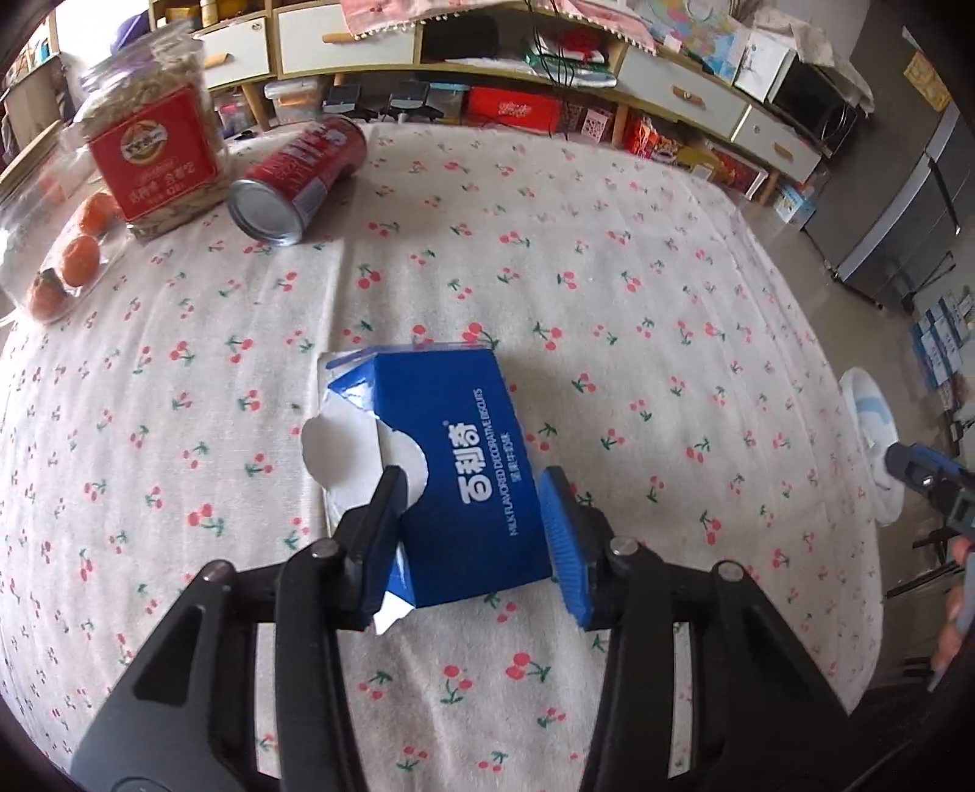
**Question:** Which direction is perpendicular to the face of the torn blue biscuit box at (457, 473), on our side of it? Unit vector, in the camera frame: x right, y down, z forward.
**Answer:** (0.27, -0.47, -0.84)

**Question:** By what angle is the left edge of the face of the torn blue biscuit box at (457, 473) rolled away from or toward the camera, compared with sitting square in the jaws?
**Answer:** Toward by 13°.

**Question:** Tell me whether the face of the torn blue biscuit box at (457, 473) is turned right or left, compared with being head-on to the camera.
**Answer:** Right.

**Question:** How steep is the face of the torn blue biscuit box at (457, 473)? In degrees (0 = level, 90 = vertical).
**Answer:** 7°.

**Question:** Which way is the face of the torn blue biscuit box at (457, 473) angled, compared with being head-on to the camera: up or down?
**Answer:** Up.

